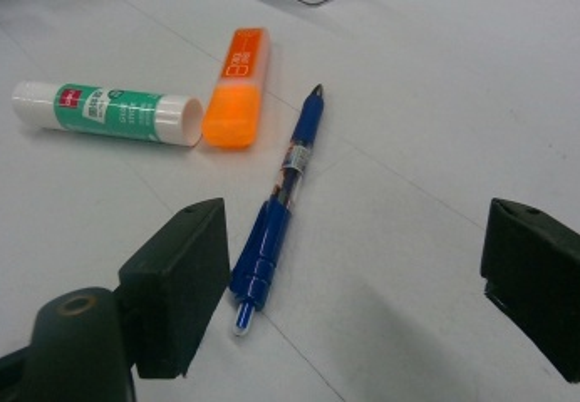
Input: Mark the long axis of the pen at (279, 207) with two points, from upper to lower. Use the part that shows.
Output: (322, 85) and (234, 333)
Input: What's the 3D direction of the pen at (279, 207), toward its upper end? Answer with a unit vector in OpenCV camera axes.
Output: (0.26, -0.77, 0.58)
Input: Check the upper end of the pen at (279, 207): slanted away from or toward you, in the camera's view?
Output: away
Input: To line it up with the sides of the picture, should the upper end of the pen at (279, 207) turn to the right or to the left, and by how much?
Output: turn it 20° left
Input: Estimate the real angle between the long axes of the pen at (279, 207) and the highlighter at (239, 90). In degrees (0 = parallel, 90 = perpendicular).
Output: 12°
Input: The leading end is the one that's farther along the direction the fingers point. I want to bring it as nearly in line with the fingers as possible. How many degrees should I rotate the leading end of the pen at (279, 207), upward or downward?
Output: turn it 34° down
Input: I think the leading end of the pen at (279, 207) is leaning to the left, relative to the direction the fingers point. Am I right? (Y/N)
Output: N
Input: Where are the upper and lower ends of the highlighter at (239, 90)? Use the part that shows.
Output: (256, 25) and (224, 150)
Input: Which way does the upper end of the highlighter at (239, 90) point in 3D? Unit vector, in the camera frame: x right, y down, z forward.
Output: (0.06, -0.77, 0.63)
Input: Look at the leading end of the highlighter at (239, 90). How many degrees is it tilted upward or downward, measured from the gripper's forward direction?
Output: 33° up
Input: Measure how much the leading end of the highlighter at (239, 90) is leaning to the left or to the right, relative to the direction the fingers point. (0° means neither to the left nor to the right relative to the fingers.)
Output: 0°
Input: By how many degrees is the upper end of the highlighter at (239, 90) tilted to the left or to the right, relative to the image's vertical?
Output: 15° right
